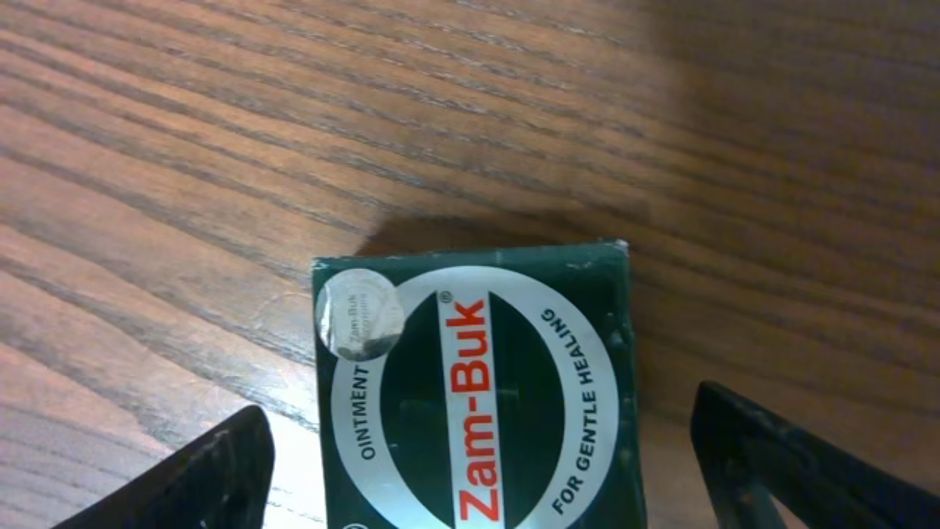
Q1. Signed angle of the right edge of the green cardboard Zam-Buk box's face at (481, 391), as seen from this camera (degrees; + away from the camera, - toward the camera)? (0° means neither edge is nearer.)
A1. -1

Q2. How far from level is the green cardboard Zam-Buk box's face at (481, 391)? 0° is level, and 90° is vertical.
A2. 1 deg

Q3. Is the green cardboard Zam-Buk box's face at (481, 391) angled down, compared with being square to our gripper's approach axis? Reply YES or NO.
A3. NO

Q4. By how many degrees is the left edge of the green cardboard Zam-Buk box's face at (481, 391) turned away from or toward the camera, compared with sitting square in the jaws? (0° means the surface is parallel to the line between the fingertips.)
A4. 3 deg away

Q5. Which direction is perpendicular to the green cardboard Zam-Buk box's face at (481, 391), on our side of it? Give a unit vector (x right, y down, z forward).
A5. x=-0.05, y=0.00, z=-1.00

